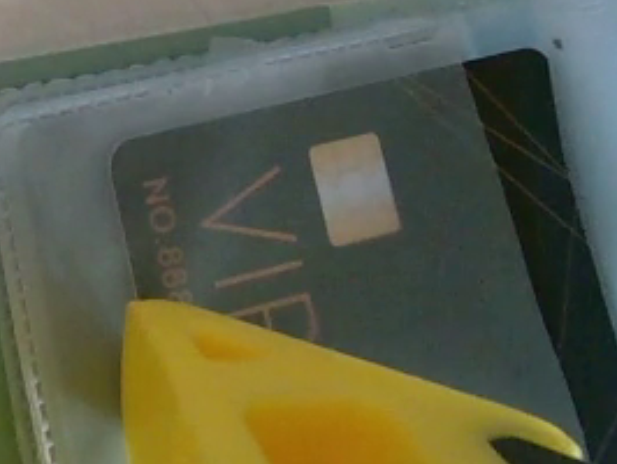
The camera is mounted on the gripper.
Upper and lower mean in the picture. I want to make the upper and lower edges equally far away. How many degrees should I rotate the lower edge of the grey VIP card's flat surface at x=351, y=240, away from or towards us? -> Turn it 5° towards us.
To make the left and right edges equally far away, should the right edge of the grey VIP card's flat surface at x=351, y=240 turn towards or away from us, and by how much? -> Turn it 30° towards us.
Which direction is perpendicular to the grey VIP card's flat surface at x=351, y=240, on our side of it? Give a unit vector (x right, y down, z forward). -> [0.46, 0.08, -0.89]
